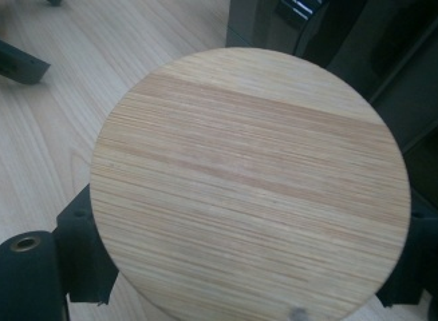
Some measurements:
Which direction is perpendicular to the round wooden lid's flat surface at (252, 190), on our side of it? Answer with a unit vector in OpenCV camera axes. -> (0.02, -0.36, -0.93)
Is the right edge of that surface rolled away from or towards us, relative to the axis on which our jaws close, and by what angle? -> 2° towards
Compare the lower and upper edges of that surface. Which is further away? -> upper
